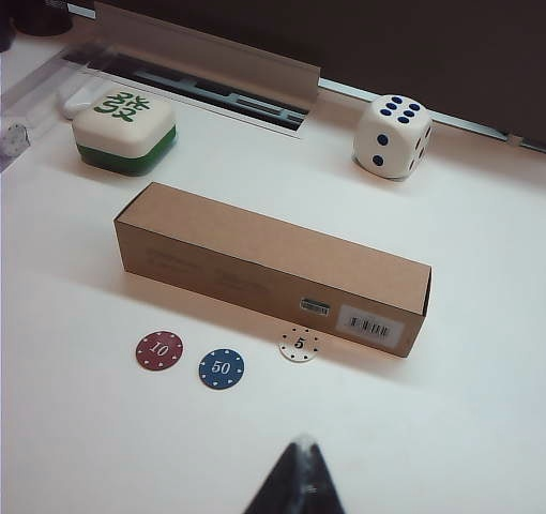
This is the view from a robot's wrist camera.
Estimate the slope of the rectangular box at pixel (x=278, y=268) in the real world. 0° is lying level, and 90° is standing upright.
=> 1 deg
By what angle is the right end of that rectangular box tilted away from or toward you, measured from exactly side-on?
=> 11 deg toward me
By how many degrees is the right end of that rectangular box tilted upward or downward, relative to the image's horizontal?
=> 18 deg downward
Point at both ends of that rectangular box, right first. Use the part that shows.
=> (x=424, y=317) and (x=117, y=214)
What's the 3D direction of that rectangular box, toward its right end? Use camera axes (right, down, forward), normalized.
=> (0.93, 0.31, -0.20)
